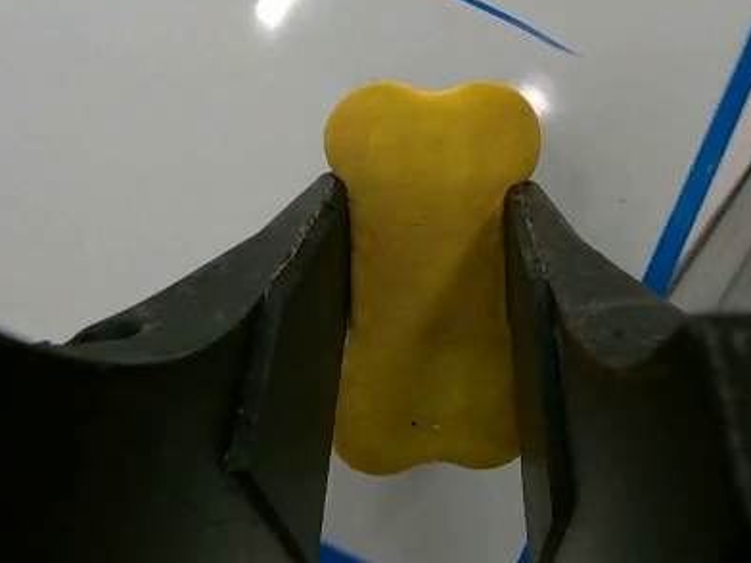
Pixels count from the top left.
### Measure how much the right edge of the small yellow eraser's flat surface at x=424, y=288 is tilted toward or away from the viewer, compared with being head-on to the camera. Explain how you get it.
Normal (right, down, forward): (-0.08, 0.21, -0.98)
Result: 1 degree toward the viewer

